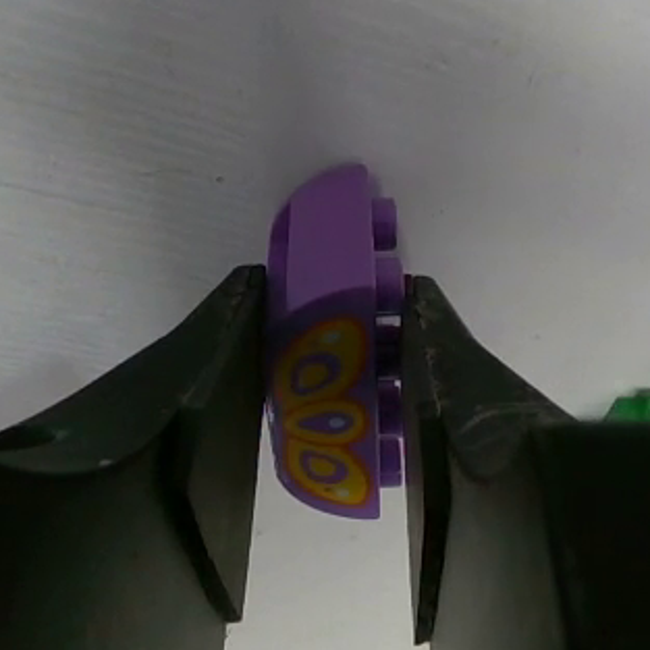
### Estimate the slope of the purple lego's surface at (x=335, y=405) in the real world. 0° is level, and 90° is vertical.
10 deg.

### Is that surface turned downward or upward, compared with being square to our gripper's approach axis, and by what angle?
Upward by 23 deg.

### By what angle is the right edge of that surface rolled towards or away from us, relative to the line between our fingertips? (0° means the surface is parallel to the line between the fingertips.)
Away from us by 1 deg.

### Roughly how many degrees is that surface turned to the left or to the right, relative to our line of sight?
To the left by 2 deg.

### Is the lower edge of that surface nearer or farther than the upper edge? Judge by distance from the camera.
Farther.

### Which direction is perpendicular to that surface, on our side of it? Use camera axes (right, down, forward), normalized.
x=-0.04, y=0.60, z=-0.80

